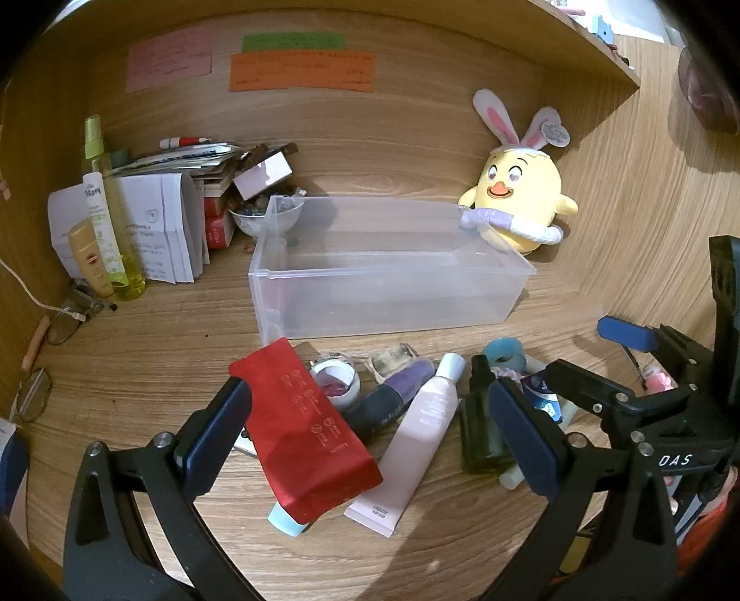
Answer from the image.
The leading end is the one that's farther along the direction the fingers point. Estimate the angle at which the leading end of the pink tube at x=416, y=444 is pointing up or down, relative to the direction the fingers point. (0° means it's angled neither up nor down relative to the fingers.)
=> 26 deg up
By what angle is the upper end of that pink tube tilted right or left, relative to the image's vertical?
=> 26 deg right
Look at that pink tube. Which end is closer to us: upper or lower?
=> the lower end
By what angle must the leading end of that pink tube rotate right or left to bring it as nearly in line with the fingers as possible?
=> turn it 31 deg left
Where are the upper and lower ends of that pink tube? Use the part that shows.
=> x=455, y=353 and x=370, y=530
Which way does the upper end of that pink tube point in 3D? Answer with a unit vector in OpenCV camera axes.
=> [0.47, -0.59, 0.66]
